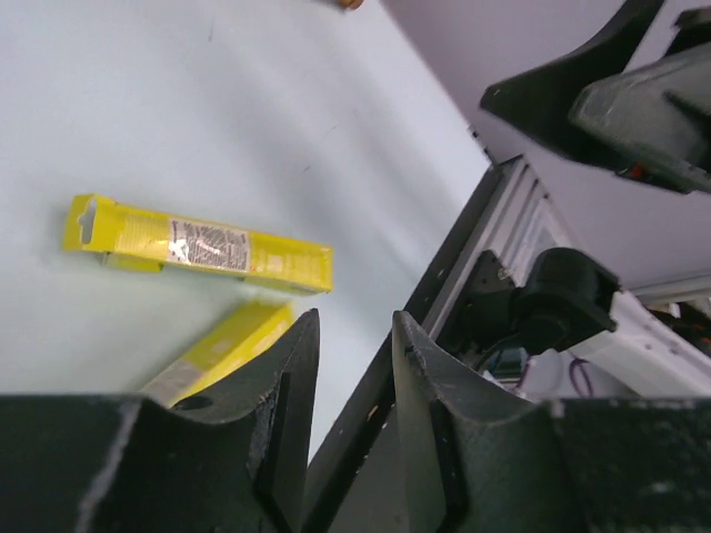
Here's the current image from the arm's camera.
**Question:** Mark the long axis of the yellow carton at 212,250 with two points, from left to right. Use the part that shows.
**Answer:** 66,224 and 334,272

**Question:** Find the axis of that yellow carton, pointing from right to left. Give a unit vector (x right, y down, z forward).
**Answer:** [-0.80, -0.16, -0.58]

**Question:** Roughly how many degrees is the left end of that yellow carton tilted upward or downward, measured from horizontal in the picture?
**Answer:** Upward by 10°.

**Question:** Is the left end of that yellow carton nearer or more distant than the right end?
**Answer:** Nearer.

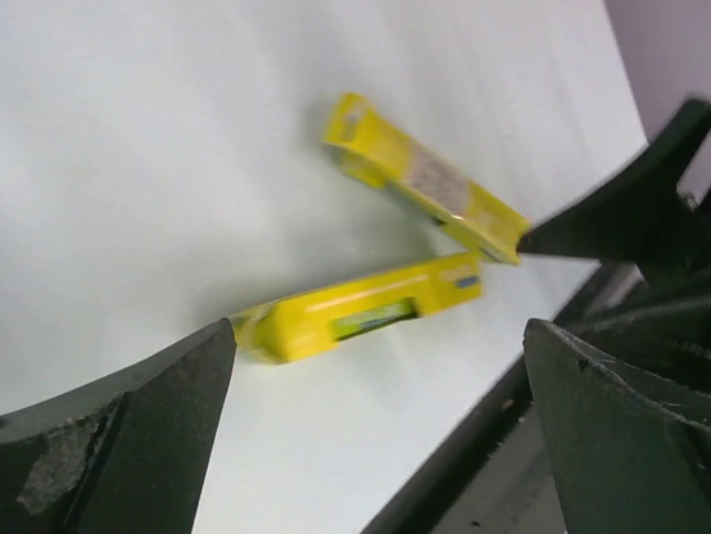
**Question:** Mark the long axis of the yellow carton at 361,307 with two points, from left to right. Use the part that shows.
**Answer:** 238,346 and 480,269

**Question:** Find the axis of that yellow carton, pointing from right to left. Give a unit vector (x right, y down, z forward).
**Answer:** [-0.77, 0.19, -0.61]

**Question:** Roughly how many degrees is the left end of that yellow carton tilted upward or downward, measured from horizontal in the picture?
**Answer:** Downward by 18°.

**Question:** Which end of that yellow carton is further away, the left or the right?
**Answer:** The right end.

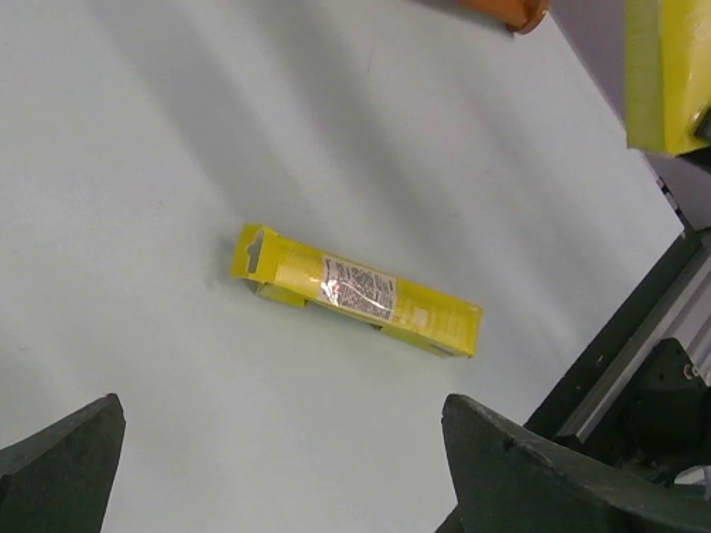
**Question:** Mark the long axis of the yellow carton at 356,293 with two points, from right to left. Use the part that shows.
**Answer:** 480,338 and 236,250

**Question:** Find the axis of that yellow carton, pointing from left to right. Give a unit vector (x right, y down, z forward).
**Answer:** [0.86, 0.33, 0.40]

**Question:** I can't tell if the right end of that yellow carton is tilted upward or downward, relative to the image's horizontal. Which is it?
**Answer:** Downward.

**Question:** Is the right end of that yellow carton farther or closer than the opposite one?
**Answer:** Farther.

